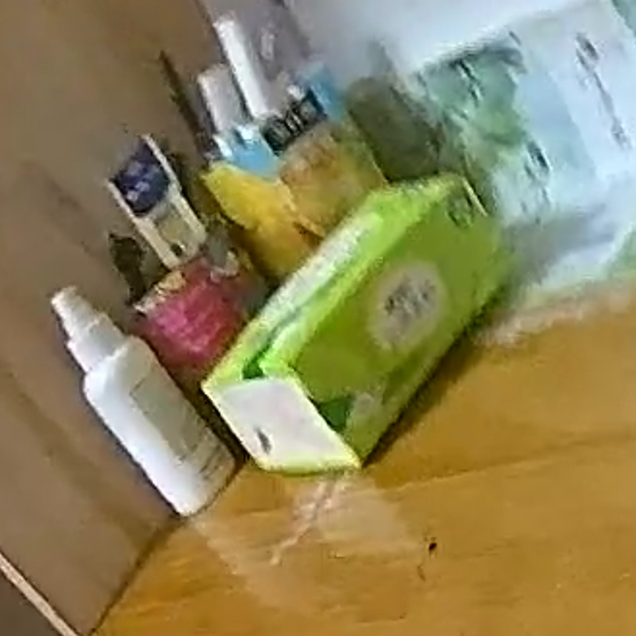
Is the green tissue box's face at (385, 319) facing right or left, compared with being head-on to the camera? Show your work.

Normal (right, down, forward): x=0.49, y=-0.11, z=-0.86
Result: right

